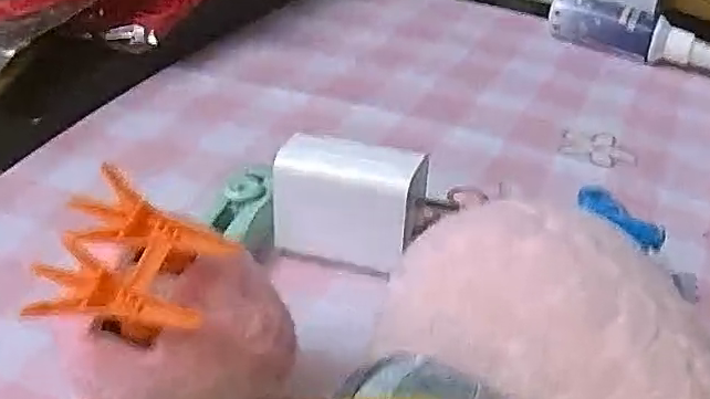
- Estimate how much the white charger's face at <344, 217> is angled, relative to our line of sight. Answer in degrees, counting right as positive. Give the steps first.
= Normal (right, down, forward): (-0.36, 0.44, -0.82)
Result: -25
